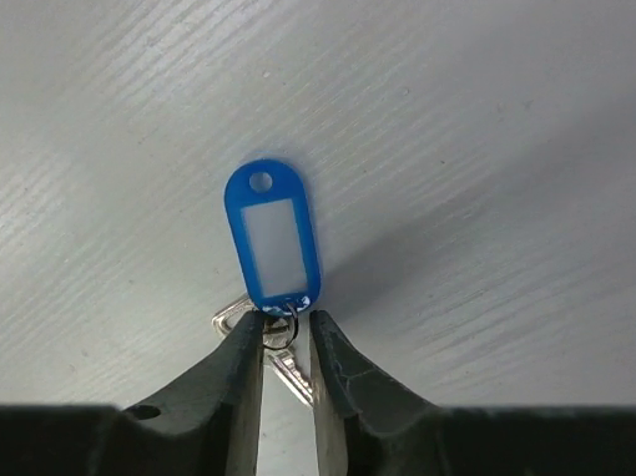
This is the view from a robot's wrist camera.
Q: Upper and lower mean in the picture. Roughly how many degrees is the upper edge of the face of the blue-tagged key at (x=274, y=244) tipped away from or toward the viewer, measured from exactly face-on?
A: Toward by 23°
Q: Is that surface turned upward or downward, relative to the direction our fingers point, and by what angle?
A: Up by 25°
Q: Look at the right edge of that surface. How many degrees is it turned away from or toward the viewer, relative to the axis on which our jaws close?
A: Toward by 7°
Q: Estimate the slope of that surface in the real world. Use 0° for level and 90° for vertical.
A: 5°
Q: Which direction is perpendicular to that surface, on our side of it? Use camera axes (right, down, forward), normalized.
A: (-0.06, 0.38, -0.92)
